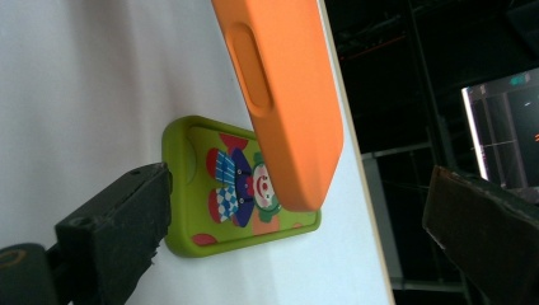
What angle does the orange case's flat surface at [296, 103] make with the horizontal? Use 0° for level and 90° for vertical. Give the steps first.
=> Normal (right, down, forward): x=0.88, y=-0.12, z=-0.47
Up: x=0.81, y=-0.21, z=-0.55
Result: 8 deg
